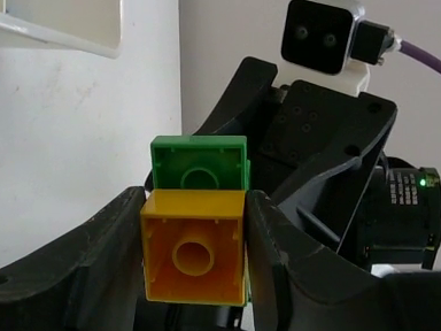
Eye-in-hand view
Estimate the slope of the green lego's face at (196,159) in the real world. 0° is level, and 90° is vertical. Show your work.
Normal (right, down, forward): (-0.10, 0.37, -0.92)
Up: (0.97, 0.04, -0.23)
Result: 82°

